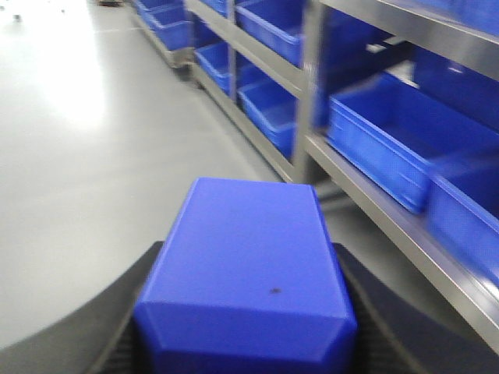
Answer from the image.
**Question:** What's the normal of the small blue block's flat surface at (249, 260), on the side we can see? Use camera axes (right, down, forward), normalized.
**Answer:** [0.02, -0.92, -0.40]

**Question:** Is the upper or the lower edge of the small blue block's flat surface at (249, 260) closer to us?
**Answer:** The lower edge.

